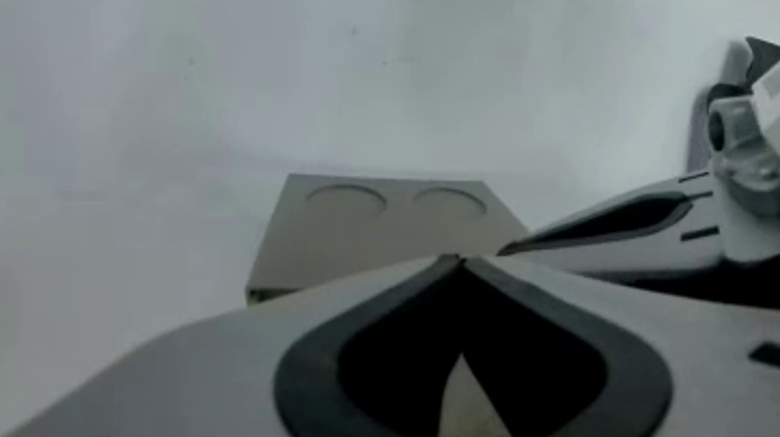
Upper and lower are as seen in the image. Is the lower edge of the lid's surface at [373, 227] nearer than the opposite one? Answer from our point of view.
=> Yes
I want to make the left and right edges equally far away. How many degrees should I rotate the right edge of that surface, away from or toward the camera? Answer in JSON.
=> {"turn": "toward", "degrees": 8}
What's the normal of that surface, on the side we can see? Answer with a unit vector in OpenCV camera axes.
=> x=0.09, y=-0.86, z=-0.51
